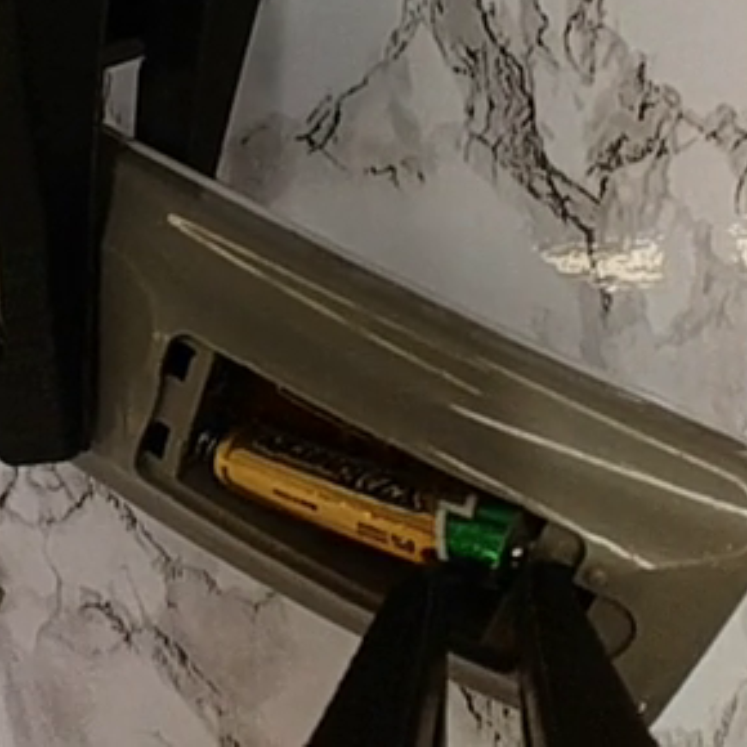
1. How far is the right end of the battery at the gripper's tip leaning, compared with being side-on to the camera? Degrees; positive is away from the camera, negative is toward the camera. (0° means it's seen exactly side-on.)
-20
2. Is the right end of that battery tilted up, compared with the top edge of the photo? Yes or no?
No.
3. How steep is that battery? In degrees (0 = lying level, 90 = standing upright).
2 degrees.
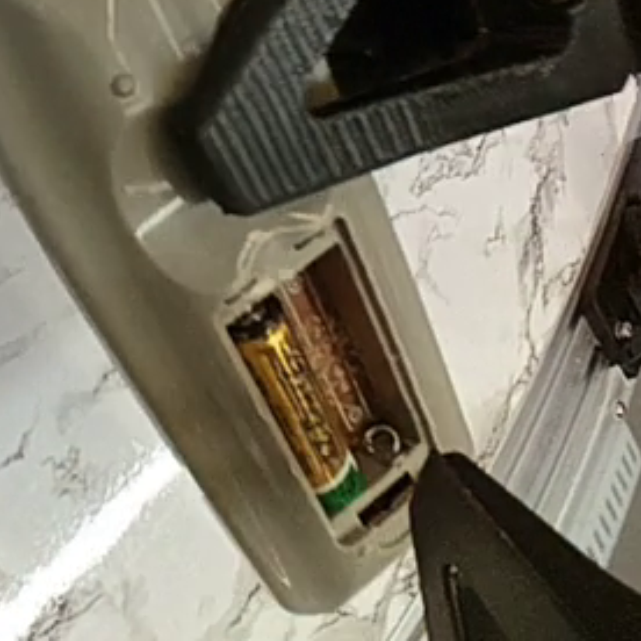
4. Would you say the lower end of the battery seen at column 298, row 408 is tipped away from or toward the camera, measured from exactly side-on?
Away from the camera.
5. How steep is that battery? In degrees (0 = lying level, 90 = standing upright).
17 degrees.
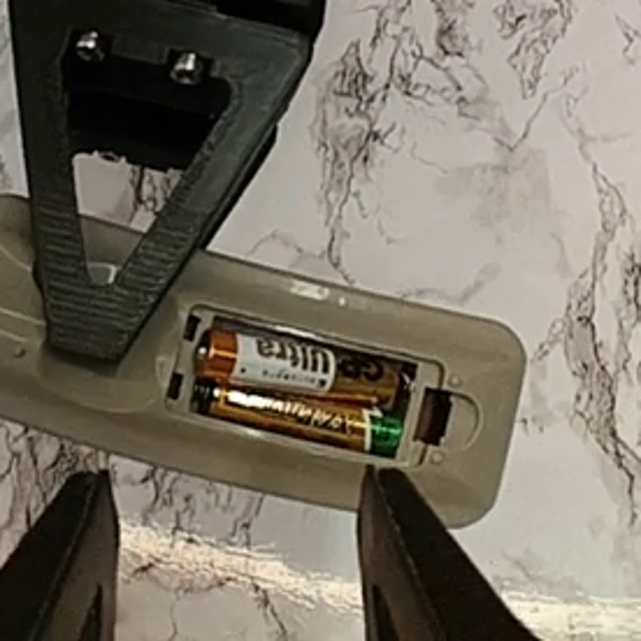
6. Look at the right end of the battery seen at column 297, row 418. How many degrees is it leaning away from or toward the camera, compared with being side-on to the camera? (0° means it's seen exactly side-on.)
Away from the camera by 7 degrees.
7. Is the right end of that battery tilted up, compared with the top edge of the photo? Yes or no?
No.
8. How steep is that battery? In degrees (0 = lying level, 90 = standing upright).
23 degrees.
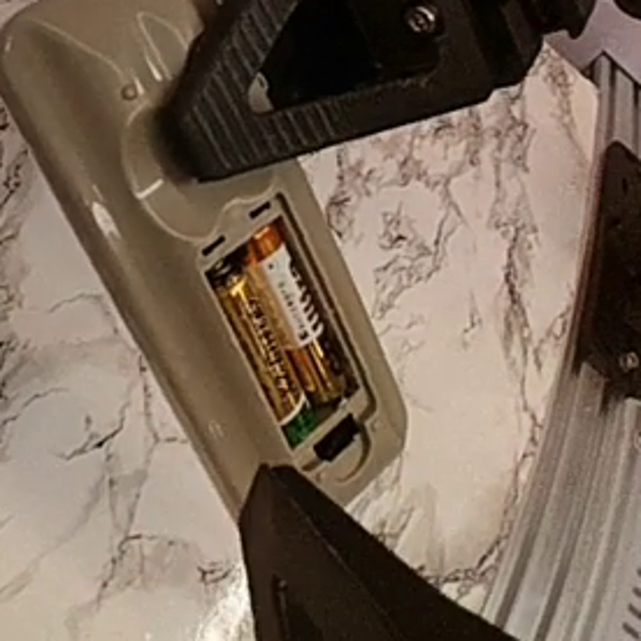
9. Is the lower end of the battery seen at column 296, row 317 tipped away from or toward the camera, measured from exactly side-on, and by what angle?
Away from the camera by 27 degrees.
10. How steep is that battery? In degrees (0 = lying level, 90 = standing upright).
28 degrees.
